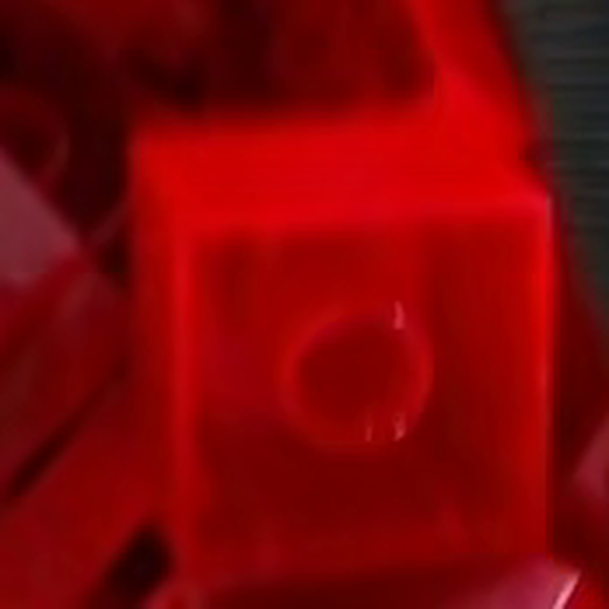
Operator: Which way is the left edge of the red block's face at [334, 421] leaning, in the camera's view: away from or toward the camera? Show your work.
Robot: Normal (right, down, forward): [0.23, 0.23, -0.94]
Result: Toward
